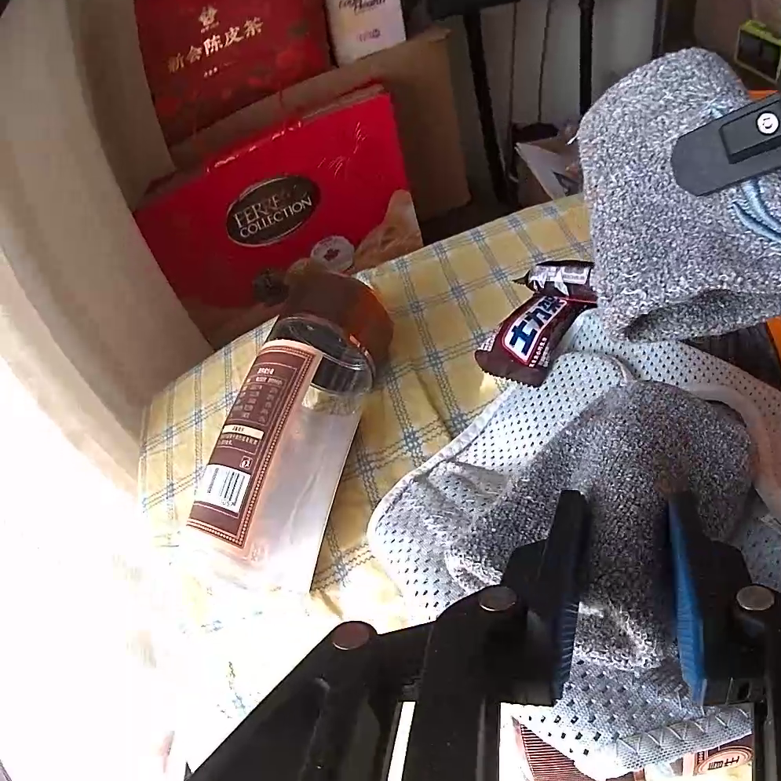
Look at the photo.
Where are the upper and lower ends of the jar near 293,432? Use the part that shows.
359,281 and 249,589
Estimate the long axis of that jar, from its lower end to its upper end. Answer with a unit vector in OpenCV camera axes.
[0.29, -0.83, 0.48]
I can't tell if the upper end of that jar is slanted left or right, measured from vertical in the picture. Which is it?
right
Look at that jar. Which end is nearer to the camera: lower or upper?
lower
